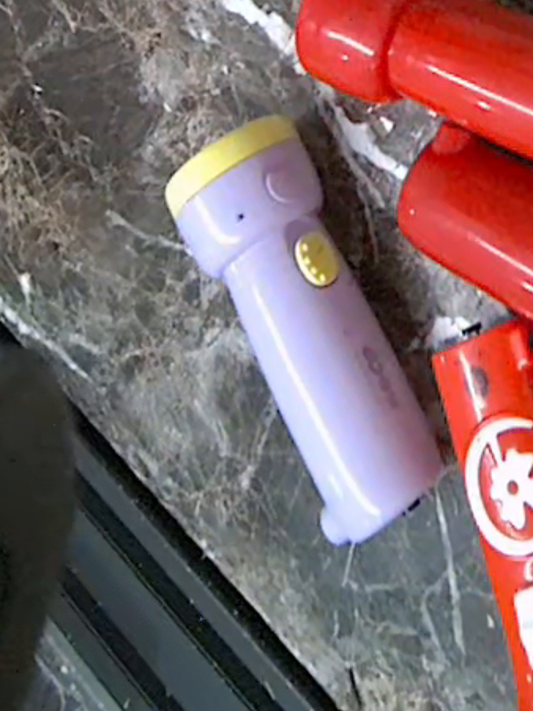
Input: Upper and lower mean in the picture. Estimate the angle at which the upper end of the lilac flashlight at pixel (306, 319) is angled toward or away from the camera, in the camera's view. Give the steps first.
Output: Ends: upper (220, 139); lower (400, 515)
Axis, lower to upper (right, down, forward): [-0.50, -0.87, 0.02]
Result: Away by 1°
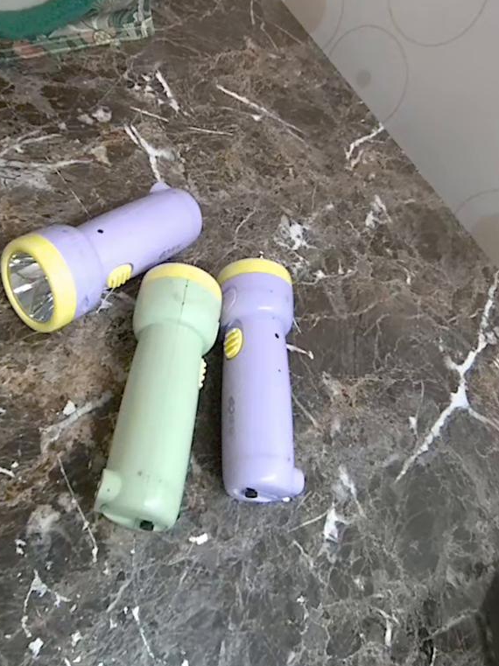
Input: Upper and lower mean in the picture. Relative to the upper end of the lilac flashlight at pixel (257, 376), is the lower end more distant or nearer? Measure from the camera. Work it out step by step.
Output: Ends: lower (255, 501); upper (260, 258)
Axis, upper to lower (right, down, forward): [-0.03, 0.89, -0.46]
Result: Nearer
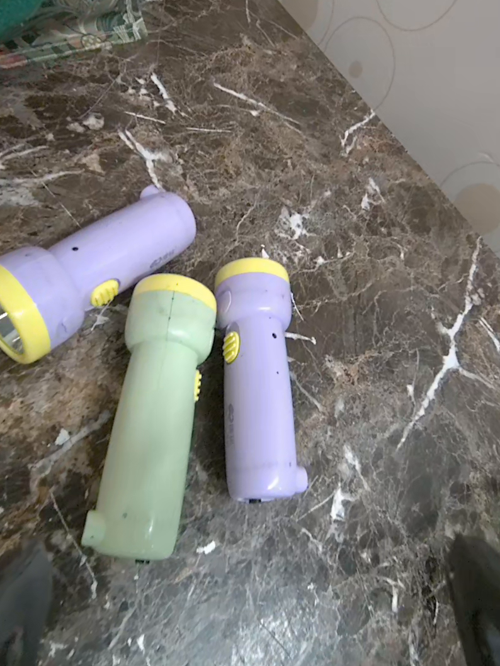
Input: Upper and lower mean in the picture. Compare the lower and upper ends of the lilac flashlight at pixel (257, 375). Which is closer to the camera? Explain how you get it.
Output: Ends: upper (250, 257); lower (265, 501)
Axis, lower to upper (right, down, forward): [-0.06, -0.93, 0.36]
Result: Lower
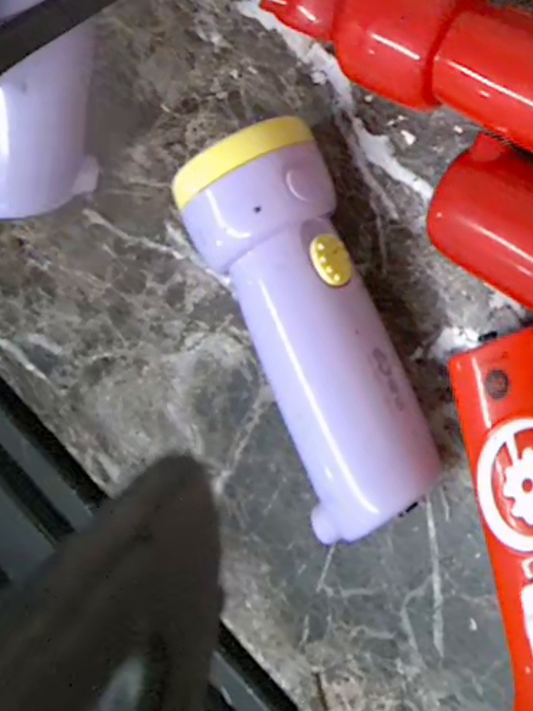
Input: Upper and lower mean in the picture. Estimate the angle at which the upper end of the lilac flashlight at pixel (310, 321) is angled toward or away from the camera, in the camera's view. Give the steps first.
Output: Ends: upper (232, 134); lower (392, 518)
Axis, lower to upper (right, down, forward): [-0.44, -0.90, 0.03]
Result: Away by 2°
